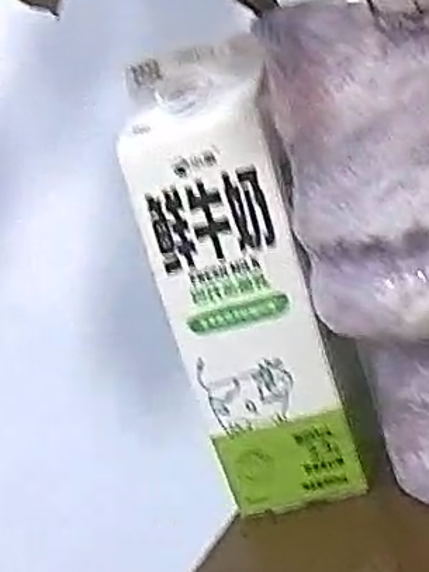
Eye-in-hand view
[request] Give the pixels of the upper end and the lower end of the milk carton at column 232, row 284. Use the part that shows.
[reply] column 173, row 52 and column 306, row 513
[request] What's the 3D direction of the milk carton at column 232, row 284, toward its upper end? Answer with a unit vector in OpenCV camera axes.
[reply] x=-0.30, y=-0.93, z=-0.21
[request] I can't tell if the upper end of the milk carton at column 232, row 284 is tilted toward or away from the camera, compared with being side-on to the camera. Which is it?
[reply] Toward
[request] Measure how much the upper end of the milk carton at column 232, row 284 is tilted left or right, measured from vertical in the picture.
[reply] Left by 16°
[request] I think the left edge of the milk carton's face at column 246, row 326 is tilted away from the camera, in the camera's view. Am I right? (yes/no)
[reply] Yes
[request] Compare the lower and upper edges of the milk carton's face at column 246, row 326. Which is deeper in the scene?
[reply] Lower
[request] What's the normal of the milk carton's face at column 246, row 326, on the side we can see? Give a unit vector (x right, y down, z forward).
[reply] x=-0.26, y=0.31, z=-0.92
